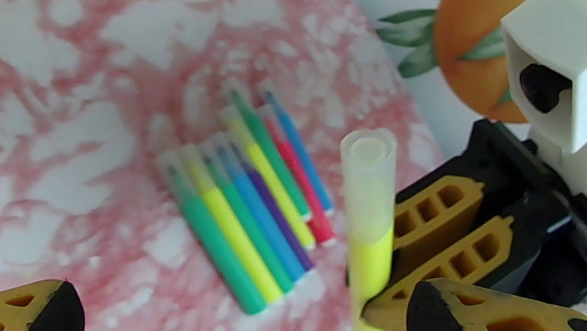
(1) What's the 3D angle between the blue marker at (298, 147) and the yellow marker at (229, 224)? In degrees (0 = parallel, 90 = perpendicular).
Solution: 9 degrees
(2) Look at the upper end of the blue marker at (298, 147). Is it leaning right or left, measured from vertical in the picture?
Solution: Left
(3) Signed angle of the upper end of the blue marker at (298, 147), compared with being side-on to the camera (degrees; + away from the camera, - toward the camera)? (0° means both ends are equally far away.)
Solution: 3
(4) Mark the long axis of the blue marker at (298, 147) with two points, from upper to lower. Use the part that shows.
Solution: (264, 80) and (332, 213)
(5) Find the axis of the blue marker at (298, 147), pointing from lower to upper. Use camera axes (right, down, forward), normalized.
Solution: x=-0.45, y=-0.89, z=0.02
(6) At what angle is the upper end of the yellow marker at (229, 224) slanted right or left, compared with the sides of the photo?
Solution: Left by 32 degrees
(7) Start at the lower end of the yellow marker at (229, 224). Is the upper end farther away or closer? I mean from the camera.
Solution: Closer
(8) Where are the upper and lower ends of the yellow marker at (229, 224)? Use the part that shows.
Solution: (182, 146) and (277, 300)
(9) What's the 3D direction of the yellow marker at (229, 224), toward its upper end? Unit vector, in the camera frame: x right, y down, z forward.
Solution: x=-0.51, y=-0.85, z=-0.11
